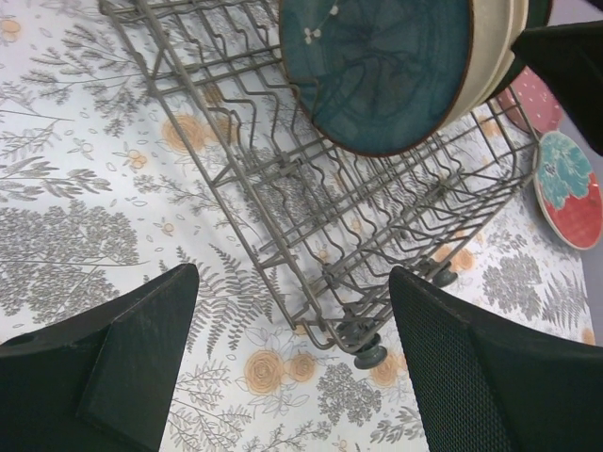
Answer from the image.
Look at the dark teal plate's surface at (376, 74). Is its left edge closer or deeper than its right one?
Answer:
deeper
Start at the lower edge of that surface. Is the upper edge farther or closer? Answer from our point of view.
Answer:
closer
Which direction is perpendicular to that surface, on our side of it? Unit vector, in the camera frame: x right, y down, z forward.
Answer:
[-0.73, 0.39, -0.56]
